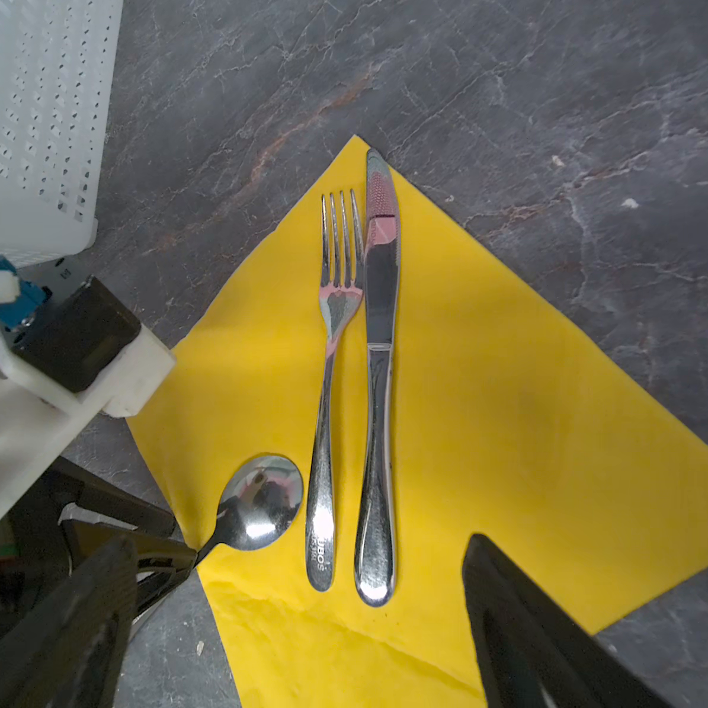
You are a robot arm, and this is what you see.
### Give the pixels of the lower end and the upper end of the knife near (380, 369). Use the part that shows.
(375, 606) and (384, 148)

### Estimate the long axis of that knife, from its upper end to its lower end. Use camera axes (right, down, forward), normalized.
x=-0.03, y=0.99, z=-0.14

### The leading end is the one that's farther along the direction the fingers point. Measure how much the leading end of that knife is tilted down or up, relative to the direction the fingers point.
up by 53 deg

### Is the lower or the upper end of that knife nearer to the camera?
the lower end

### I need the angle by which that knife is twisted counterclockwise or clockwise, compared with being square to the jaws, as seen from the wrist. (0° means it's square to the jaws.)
clockwise by 4 deg

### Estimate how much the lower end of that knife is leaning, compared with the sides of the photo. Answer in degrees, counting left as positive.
1

